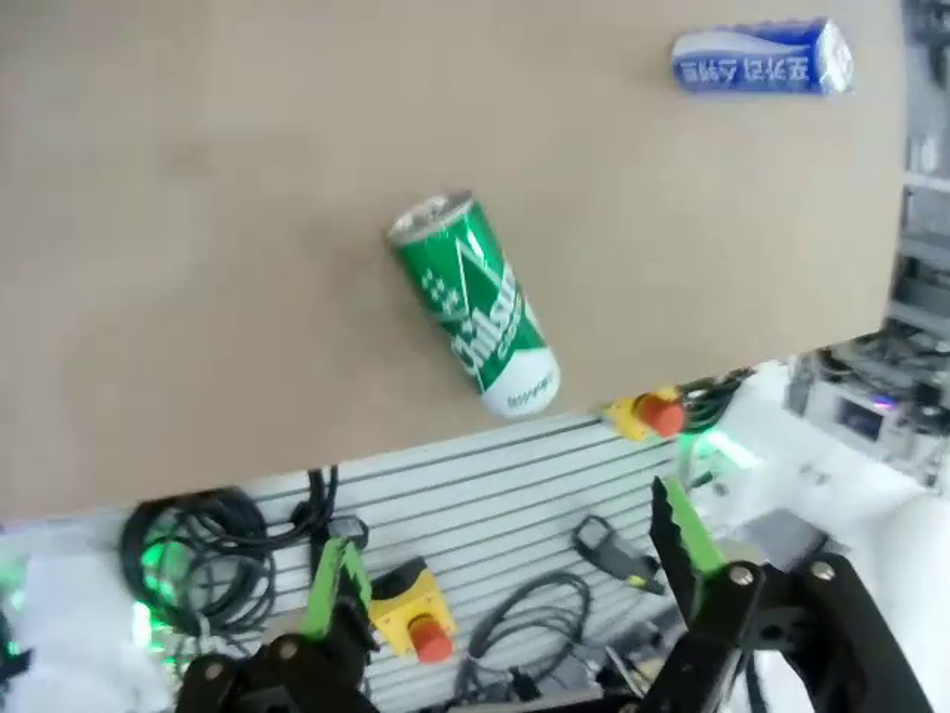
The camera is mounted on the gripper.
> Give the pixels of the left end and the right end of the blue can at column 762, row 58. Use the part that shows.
column 671, row 63 and column 852, row 60
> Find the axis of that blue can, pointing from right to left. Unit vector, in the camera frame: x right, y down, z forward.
[-0.43, -0.34, 0.84]
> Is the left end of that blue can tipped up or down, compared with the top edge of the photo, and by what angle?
1 degree down
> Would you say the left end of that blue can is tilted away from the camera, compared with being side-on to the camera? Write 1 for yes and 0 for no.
1
